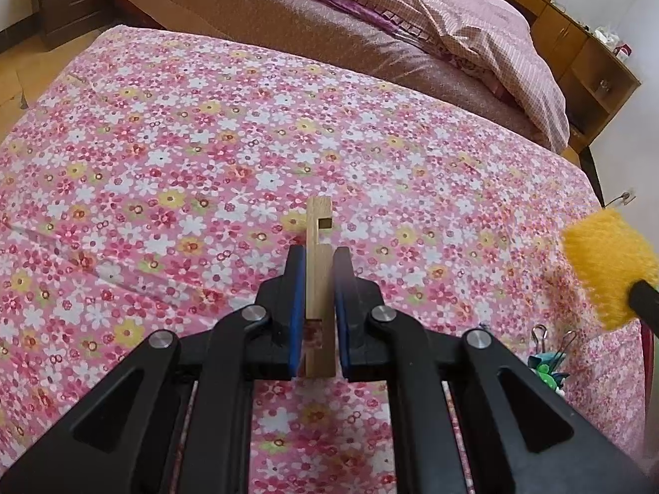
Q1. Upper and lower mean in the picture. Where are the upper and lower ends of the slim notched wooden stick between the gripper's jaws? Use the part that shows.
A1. <314, 196> and <327, 377>

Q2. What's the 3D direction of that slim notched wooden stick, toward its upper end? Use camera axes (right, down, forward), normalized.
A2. x=-0.08, y=-0.88, z=0.46

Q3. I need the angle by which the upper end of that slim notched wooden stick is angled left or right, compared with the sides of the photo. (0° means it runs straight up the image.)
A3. left by 4 degrees

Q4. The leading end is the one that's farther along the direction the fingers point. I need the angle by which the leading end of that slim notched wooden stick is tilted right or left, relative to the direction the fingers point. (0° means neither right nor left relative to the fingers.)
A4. left by 4 degrees

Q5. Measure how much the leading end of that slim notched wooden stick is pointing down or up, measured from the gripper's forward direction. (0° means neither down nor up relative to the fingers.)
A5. up by 34 degrees

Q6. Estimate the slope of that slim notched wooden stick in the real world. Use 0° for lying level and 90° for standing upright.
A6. 2 degrees

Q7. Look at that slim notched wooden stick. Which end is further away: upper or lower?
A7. the upper end

